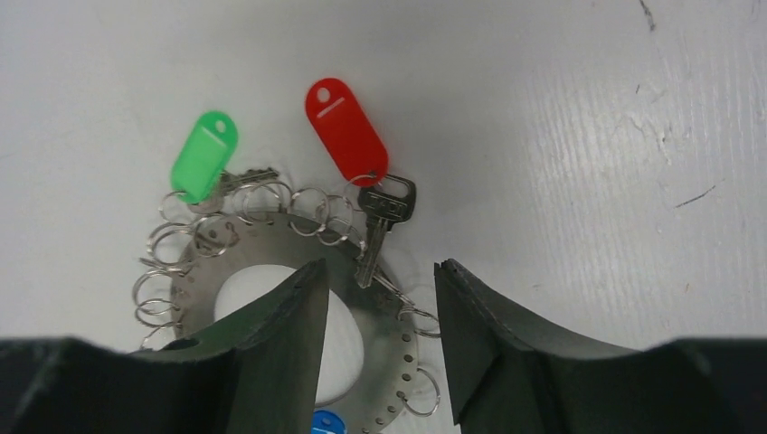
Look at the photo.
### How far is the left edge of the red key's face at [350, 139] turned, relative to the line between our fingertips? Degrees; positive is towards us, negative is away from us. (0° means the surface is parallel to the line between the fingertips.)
-13

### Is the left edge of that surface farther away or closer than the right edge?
farther away

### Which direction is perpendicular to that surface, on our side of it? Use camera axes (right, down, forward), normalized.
x=-0.23, y=0.26, z=-0.94

